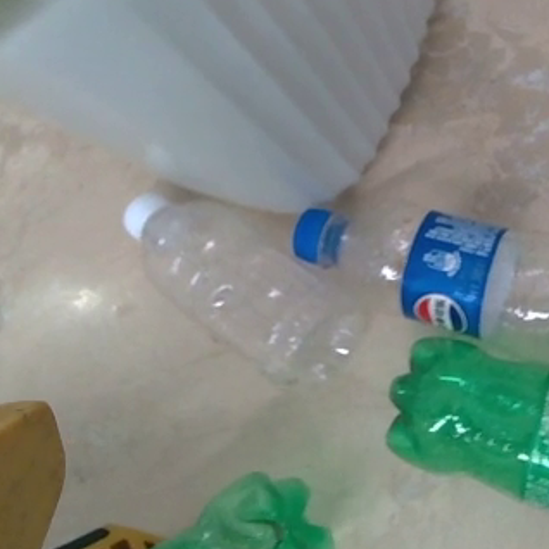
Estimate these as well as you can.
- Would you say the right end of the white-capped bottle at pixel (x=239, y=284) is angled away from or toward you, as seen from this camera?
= Toward me.
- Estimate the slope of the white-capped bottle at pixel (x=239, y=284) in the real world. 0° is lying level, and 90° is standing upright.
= 3 degrees.
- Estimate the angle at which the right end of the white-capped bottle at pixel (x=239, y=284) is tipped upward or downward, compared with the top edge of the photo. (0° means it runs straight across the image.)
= 39 degrees downward.
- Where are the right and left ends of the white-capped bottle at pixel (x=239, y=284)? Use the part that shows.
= (x=340, y=367) and (x=135, y=198)
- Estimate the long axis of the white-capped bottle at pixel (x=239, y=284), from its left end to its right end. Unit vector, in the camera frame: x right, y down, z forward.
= [0.66, 0.52, -0.54]
